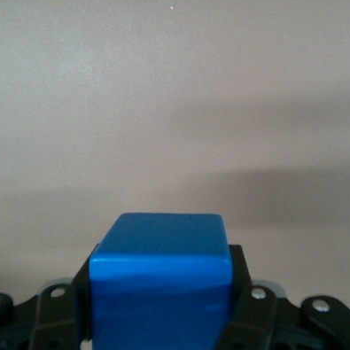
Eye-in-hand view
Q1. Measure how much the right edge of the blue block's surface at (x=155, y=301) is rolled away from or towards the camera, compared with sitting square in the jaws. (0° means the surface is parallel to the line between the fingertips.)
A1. 0°.

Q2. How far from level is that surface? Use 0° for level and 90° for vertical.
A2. 8°.

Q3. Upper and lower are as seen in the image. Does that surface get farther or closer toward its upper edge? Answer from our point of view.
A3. Closer.

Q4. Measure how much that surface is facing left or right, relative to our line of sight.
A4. 5° left.

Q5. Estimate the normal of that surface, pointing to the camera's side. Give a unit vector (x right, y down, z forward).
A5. (-0.04, 0.16, -0.99)

